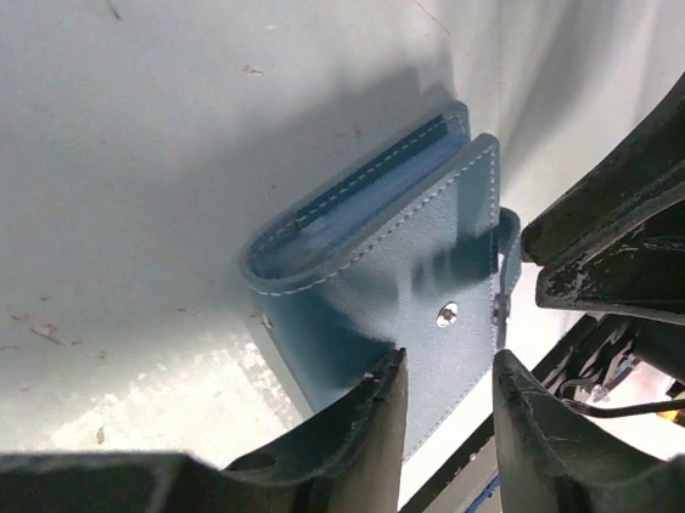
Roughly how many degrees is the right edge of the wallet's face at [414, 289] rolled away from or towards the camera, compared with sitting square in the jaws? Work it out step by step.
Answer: Normal (right, down, forward): [0.63, 0.40, -0.66]
Line between the fingertips: [0.98, -0.01, -0.21]
Result: away by 49°
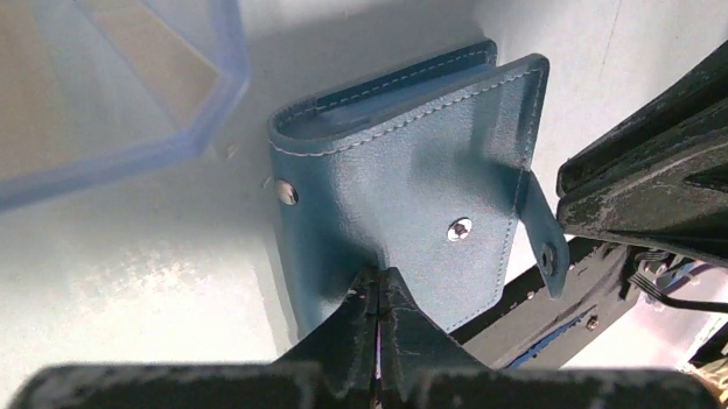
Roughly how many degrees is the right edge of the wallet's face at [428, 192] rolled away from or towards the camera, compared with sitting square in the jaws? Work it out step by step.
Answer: Normal (right, down, forward): [0.51, 0.53, -0.68]
Line between the fingertips: [1.00, -0.01, -0.04]
Result: away by 32°
